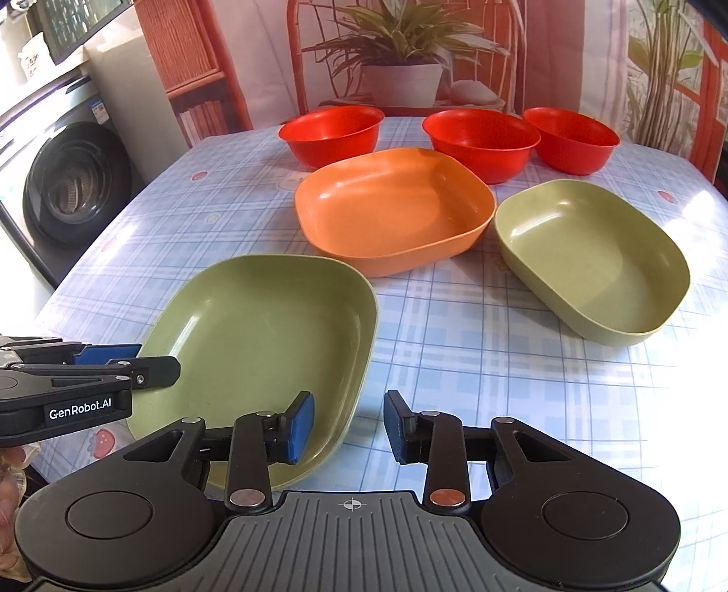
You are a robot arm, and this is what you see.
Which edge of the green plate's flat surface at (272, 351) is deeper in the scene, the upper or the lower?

upper

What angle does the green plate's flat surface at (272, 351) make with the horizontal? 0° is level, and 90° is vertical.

6 degrees

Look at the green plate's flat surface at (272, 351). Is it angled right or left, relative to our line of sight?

left

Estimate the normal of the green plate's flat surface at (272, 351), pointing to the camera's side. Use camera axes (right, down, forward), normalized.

x=-0.12, y=-0.57, z=-0.81

